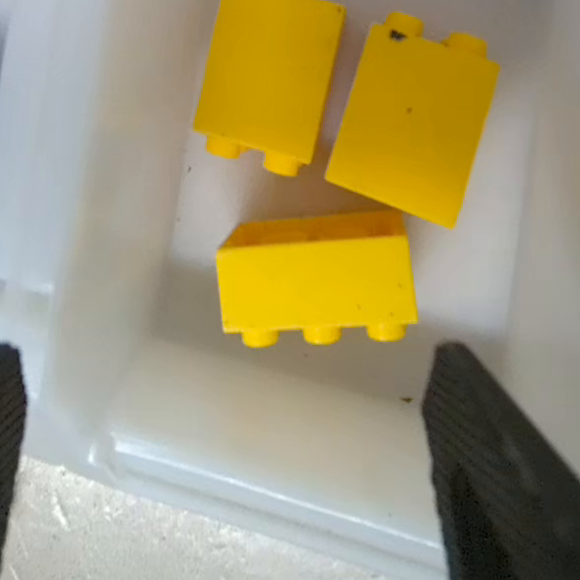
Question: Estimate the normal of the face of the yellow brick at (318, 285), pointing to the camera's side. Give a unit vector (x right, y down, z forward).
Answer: x=-0.12, y=0.30, z=-0.95

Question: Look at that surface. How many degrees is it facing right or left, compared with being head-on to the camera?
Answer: Left by 5°.

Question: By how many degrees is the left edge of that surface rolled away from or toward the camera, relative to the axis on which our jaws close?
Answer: Away from the camera by 13°.

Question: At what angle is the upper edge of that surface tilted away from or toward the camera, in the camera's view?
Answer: Toward the camera by 17°.

